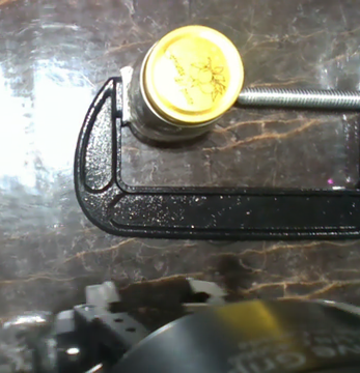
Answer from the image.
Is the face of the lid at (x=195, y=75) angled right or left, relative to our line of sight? right
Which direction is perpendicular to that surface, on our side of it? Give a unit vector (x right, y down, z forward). (0.21, 0.00, -0.98)
